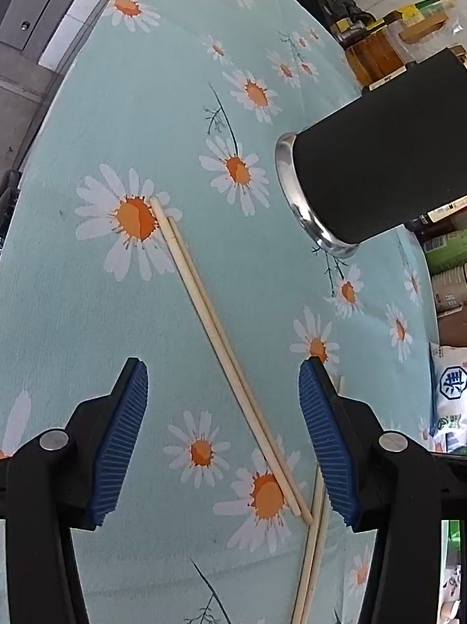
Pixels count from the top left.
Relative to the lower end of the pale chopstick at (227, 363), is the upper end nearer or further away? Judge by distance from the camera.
Nearer
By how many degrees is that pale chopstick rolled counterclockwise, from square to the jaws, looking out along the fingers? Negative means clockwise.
25
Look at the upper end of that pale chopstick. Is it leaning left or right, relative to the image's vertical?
Left
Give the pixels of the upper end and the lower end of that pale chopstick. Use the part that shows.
(153, 196) and (305, 525)
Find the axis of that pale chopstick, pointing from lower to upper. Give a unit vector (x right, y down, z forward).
x=-0.41, y=-0.91, z=-0.08
